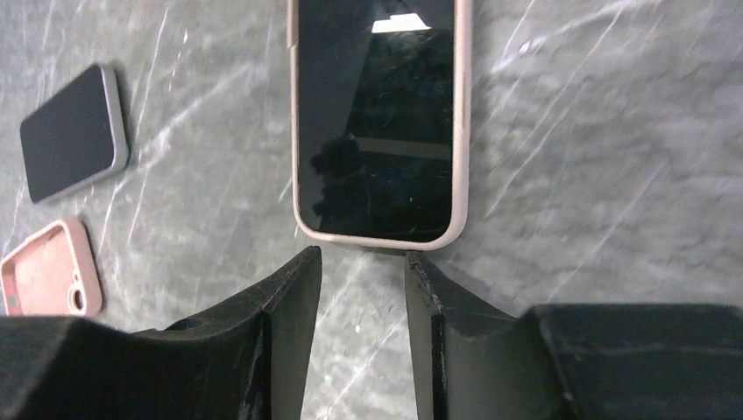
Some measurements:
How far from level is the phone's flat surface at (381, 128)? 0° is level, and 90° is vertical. 1 degree.
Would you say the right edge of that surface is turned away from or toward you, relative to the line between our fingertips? Toward.
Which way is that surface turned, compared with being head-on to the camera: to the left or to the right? Left.
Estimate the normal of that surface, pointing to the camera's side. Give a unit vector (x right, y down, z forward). (-0.50, 0.08, -0.86)
